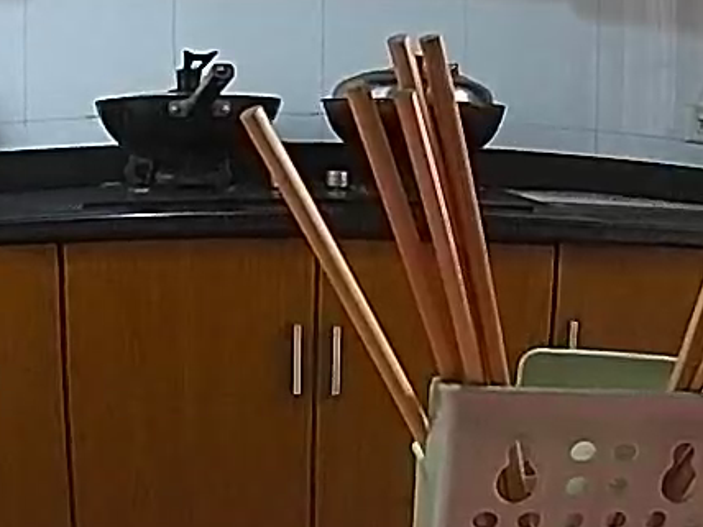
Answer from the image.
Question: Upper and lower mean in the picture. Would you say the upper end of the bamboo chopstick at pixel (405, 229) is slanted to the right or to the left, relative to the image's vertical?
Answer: Left

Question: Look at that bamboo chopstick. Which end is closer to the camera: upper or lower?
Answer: Upper

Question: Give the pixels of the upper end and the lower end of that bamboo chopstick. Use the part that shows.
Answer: (354, 84) and (453, 376)

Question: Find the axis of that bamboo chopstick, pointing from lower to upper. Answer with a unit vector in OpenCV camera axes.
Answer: (-0.31, -0.84, -0.45)

